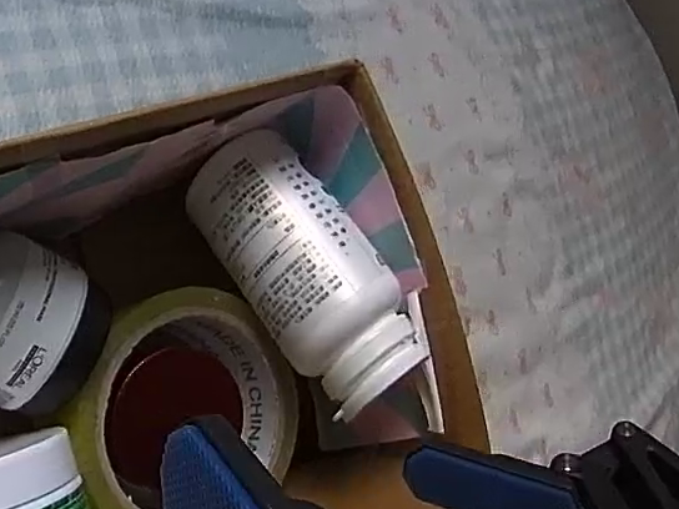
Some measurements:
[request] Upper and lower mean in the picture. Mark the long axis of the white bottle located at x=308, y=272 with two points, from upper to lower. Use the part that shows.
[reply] x=214, y=154 and x=394, y=394
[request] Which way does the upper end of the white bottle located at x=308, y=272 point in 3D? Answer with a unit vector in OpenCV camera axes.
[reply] x=-0.64, y=-0.76, z=0.11
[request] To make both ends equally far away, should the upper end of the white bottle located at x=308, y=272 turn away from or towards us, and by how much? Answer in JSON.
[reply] {"turn": "towards", "degrees": 7}
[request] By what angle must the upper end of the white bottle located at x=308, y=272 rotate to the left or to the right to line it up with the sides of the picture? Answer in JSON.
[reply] {"turn": "right", "degrees": 37}
